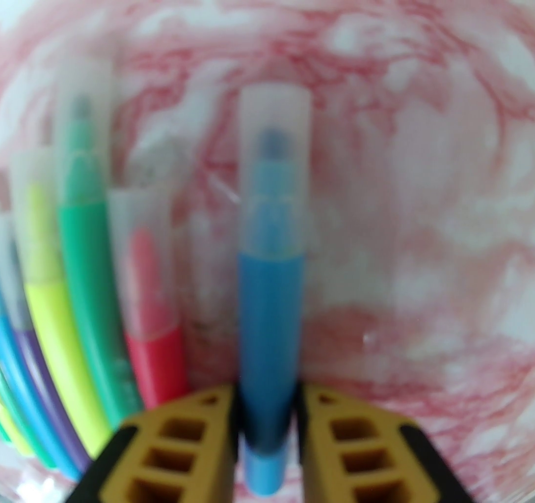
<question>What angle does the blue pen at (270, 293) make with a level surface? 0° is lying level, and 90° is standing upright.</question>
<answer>4 degrees</answer>
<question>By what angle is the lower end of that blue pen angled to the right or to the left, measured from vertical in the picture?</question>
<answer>2 degrees left</answer>
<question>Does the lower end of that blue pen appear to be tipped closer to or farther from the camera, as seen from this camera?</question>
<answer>farther</answer>
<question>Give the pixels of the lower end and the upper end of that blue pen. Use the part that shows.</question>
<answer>(264, 496) and (275, 82)</answer>
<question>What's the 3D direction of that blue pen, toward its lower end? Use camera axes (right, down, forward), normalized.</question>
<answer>(-0.02, 0.97, 0.23)</answer>
